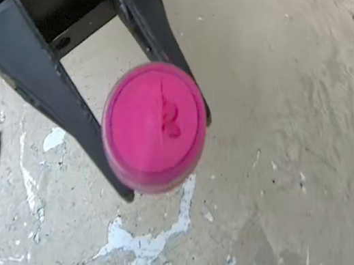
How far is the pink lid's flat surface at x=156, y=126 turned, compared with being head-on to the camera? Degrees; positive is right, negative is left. -2
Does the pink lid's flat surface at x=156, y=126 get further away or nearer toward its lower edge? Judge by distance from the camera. Nearer.
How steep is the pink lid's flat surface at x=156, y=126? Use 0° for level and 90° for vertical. 8°.
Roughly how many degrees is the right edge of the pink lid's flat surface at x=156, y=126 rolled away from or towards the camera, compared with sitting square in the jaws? 2° away.
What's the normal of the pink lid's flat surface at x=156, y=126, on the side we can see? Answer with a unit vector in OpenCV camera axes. [0.01, -0.18, -0.98]
